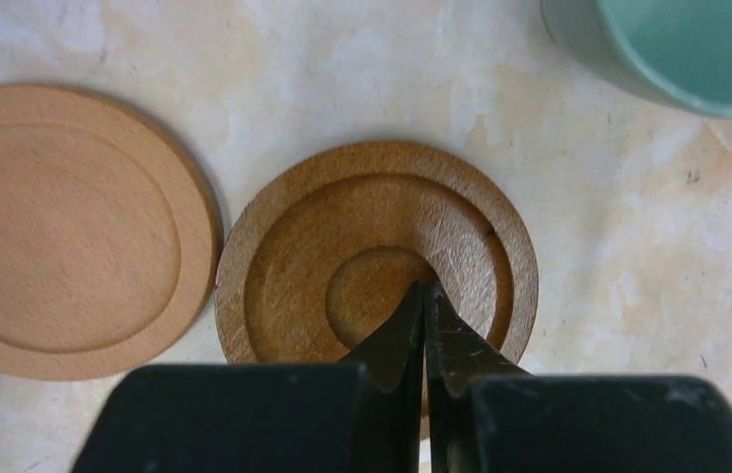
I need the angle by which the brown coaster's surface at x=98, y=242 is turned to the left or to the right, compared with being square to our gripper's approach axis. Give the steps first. Normal (right, down, forward): (0.04, 0.19, -0.98)
Fingers: (0.09, -0.76, 0.64)
Result: to the right by 13 deg
